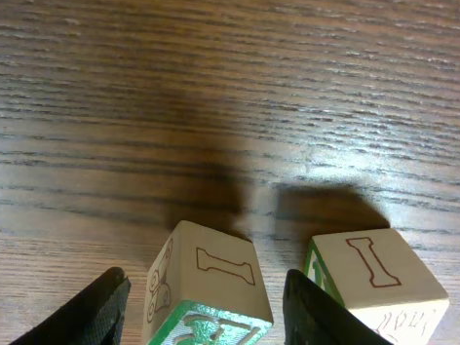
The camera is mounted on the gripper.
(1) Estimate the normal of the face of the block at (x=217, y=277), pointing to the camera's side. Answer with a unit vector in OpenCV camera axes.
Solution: (0.44, -0.80, -0.41)
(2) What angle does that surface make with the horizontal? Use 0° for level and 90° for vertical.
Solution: 88°
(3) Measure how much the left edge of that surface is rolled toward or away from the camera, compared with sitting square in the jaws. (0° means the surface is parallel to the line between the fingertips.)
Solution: toward the camera by 24°
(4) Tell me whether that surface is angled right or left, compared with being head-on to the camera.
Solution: right
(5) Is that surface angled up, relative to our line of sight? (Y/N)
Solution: Y
